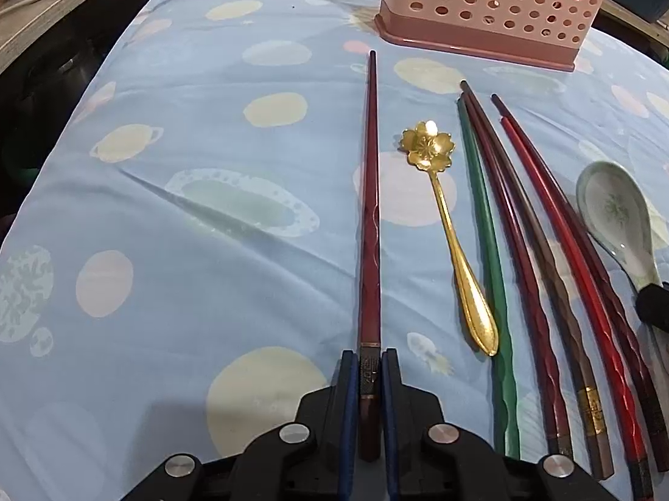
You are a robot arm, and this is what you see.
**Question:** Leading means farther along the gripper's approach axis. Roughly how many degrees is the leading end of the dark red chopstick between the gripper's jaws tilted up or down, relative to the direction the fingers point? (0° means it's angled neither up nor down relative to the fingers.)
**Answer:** 45° up

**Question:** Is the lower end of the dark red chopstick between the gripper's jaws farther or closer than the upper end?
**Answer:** Closer

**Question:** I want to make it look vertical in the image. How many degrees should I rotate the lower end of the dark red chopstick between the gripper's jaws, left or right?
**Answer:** 0°

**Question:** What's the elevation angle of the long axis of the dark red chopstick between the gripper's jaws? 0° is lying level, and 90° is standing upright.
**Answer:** 0°

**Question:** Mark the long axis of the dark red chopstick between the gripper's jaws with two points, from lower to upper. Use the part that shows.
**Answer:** (368,461) and (371,50)

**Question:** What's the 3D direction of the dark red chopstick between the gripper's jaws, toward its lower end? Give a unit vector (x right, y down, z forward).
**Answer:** x=-0.06, y=0.85, z=-0.53

